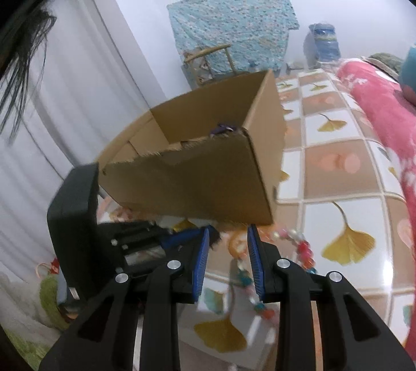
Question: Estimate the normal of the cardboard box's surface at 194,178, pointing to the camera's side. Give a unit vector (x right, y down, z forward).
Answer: (-0.34, 0.75, -0.57)

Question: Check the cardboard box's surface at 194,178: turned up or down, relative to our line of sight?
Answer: Down.

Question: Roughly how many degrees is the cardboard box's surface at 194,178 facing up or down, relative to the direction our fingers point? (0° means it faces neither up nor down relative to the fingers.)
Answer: 38° down.

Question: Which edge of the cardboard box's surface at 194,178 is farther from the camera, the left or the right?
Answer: Left.

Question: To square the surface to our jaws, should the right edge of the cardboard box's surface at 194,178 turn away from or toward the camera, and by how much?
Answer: Turn it 16° away from the camera.

